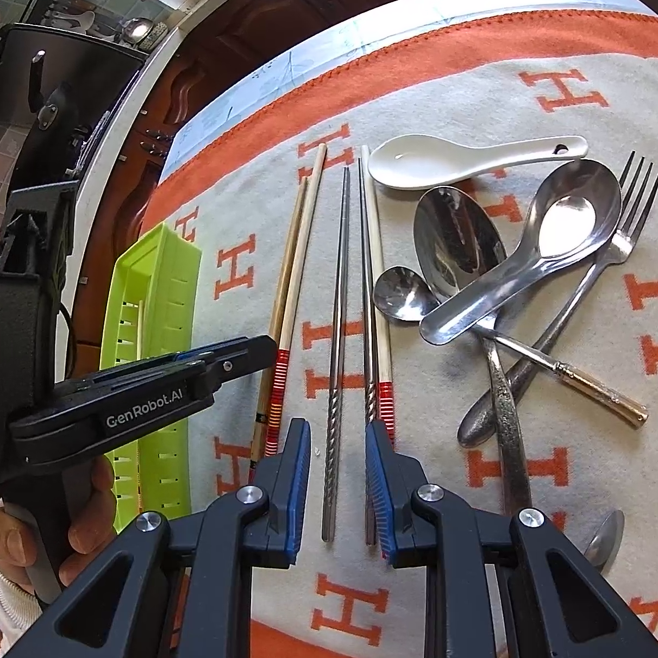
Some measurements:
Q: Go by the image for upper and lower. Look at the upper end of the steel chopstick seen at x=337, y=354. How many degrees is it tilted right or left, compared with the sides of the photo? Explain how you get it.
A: Ends: upper x=347, y=167; lower x=328, y=542
Result: 3° right
